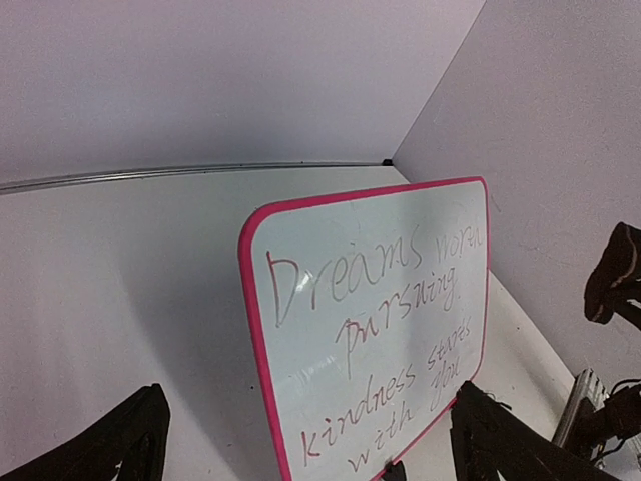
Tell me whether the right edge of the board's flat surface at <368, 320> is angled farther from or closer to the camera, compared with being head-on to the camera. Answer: farther
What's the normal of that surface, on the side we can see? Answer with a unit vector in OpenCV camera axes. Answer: x=0.68, y=0.06, z=-0.73
